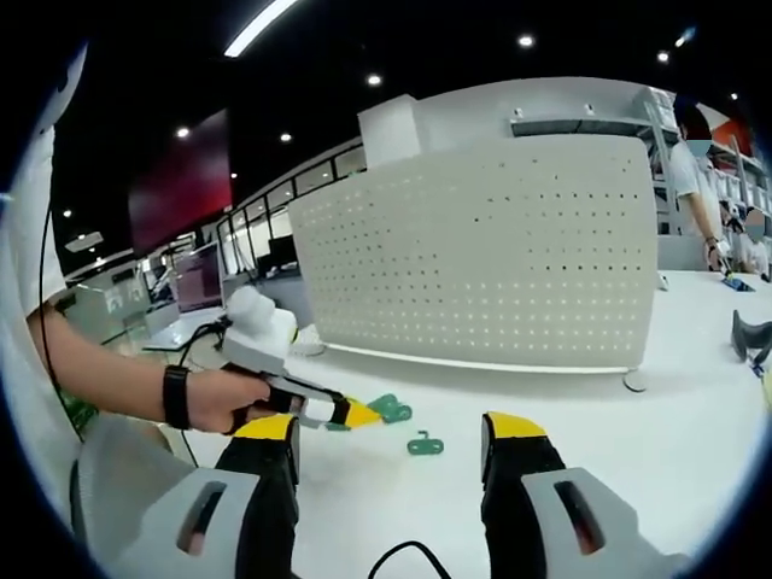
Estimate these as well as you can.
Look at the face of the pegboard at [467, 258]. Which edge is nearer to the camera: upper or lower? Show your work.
Normal (right, down, forward): [-0.52, 0.30, -0.80]
Result: upper
